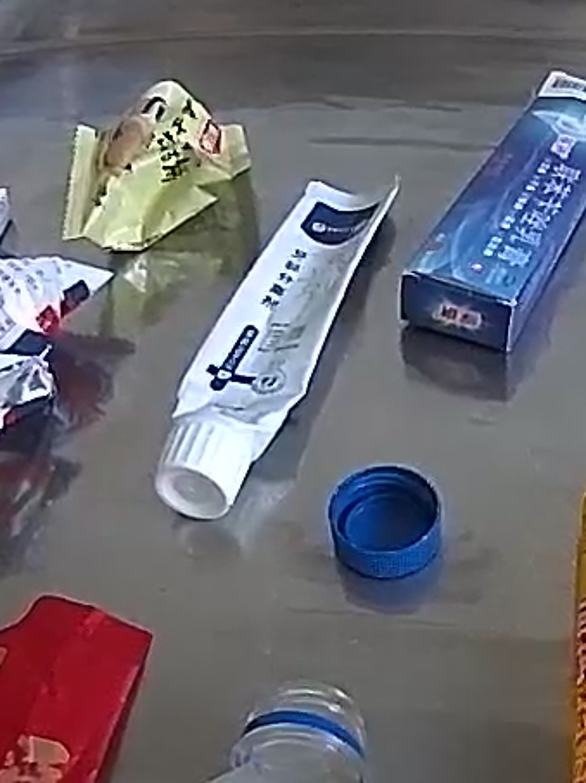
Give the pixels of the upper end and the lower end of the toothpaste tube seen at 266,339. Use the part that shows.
364,168 and 177,515
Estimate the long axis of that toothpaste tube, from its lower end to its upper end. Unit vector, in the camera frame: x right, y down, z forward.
[0.29, -0.61, 0.74]
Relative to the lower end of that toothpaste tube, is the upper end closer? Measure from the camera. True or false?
False
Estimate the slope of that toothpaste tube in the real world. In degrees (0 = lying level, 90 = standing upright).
7°
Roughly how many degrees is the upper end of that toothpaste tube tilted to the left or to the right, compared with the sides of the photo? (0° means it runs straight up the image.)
28° to the right
